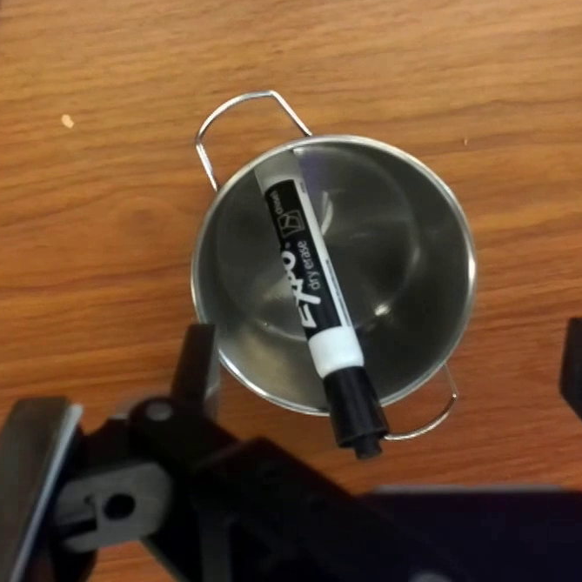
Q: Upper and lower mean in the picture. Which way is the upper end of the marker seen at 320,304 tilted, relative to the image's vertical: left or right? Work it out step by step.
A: Ends: upper 273,156; lower 369,457
Result: left
